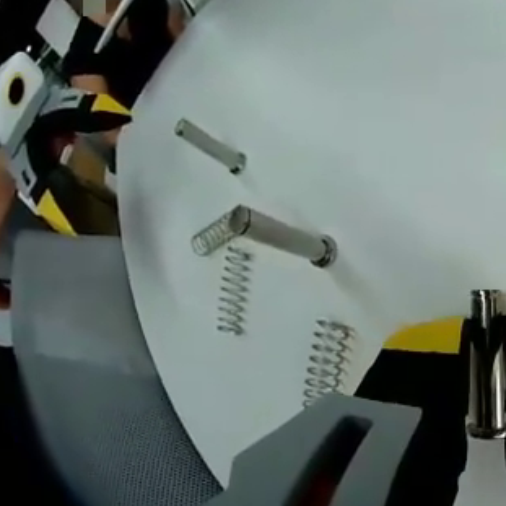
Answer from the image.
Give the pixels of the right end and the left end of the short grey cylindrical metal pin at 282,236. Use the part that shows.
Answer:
336,254 and 229,216
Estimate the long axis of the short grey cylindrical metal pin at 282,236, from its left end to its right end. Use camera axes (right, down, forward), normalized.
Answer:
x=0.76, y=0.19, z=0.63
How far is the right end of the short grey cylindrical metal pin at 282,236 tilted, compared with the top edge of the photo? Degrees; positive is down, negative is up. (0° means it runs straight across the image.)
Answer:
20
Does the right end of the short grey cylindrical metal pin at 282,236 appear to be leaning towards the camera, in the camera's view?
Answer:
no
